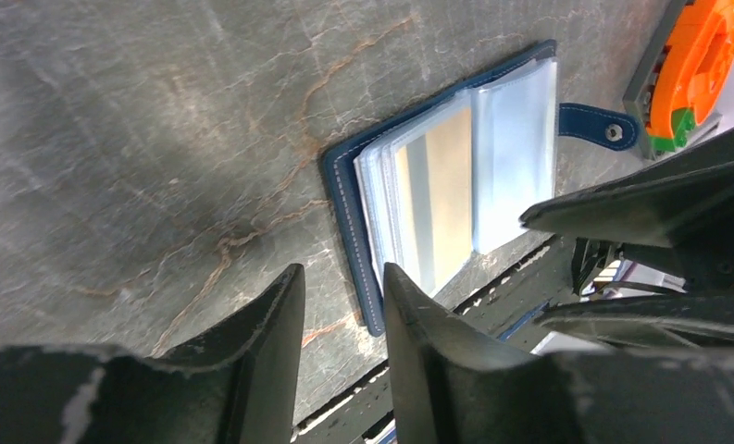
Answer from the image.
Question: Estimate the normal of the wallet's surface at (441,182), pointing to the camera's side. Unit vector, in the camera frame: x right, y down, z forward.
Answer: (0.65, 0.32, -0.69)

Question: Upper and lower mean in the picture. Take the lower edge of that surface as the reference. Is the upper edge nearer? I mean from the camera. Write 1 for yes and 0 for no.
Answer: 1

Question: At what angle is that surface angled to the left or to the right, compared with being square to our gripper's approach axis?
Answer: Right by 41°

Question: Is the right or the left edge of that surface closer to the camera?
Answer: Left

